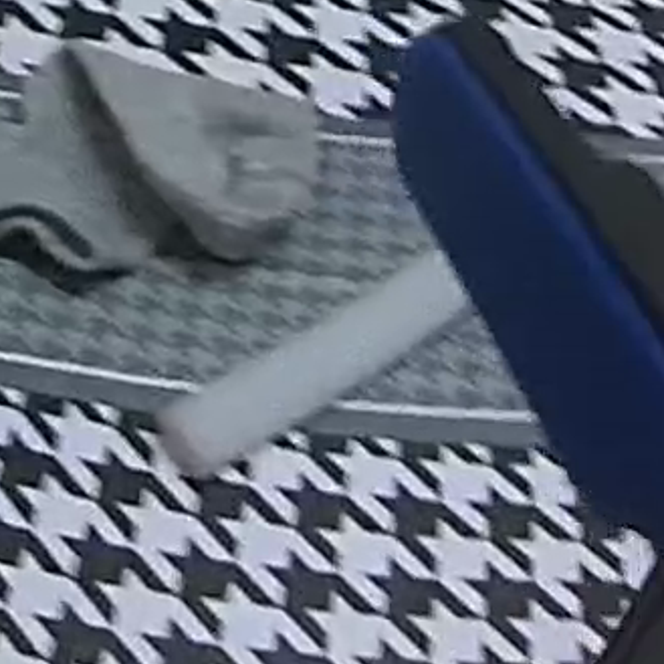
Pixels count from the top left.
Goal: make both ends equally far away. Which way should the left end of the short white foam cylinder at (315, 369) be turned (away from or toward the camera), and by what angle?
turn it 29° away from the camera
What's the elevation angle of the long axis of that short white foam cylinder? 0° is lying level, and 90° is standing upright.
1°
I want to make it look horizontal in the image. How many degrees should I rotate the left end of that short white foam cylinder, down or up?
turn it 30° up
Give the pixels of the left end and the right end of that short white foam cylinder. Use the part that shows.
(165, 451) and (459, 279)
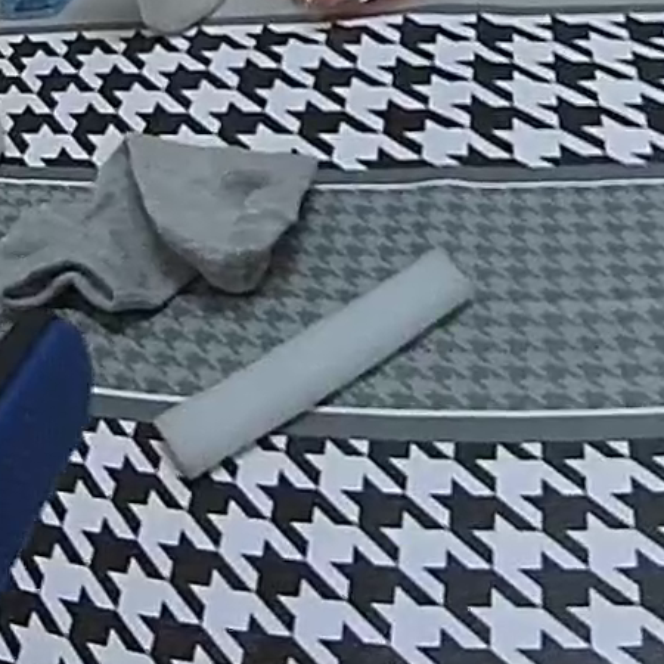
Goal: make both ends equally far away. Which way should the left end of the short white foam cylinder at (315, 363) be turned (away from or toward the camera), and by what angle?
turn it 14° away from the camera
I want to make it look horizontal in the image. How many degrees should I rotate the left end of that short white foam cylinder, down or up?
turn it 33° up
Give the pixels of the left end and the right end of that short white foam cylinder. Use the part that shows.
(170, 455) and (459, 268)
